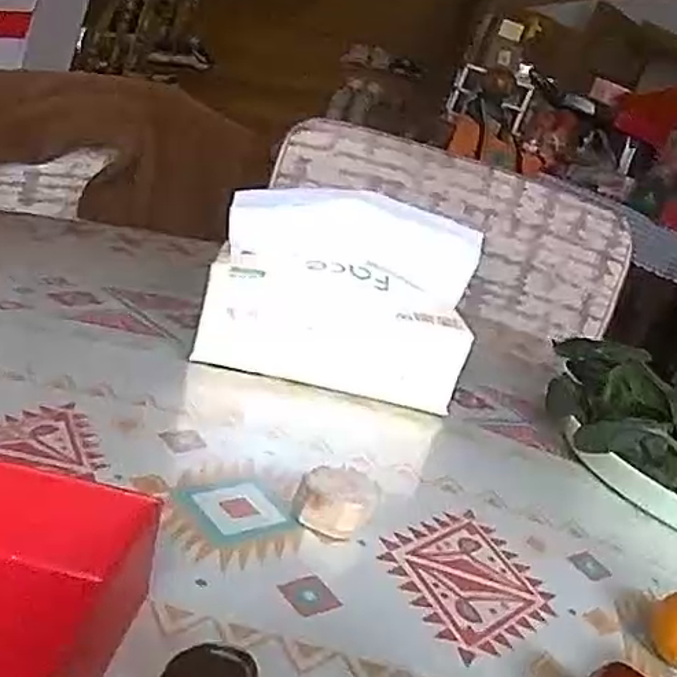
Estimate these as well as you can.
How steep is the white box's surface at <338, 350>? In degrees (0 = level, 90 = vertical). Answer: 89 degrees.
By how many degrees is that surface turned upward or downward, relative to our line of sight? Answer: 18 degrees downward.
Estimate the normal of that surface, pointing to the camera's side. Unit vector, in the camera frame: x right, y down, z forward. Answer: (0.04, 0.29, -0.96)
